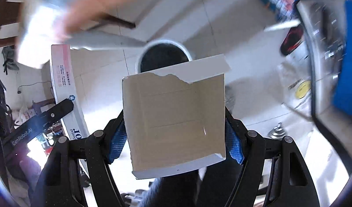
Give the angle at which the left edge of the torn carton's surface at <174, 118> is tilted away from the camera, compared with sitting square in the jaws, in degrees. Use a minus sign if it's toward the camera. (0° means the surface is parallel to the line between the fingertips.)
-4

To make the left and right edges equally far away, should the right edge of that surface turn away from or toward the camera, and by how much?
Turn it 4 deg toward the camera

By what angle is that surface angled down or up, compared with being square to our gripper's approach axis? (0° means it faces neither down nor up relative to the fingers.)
30 deg up

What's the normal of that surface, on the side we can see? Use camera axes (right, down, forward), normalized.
[0.08, -0.03, -1.00]

